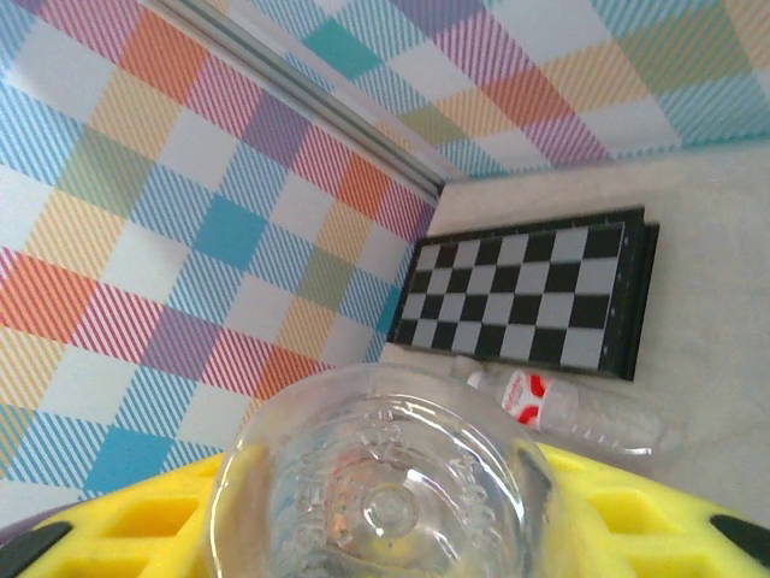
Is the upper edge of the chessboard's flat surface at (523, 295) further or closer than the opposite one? further
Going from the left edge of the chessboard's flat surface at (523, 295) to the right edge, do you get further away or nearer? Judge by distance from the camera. nearer
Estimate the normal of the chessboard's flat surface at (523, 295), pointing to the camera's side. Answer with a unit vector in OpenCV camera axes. [-0.74, -0.37, -0.57]
